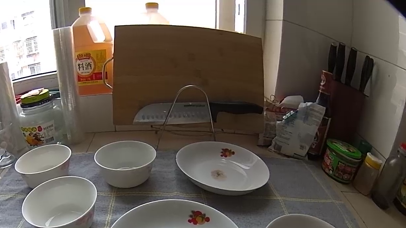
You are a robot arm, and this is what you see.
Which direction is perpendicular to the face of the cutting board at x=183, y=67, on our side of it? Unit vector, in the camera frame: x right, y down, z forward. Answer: [0.20, -0.06, -0.98]
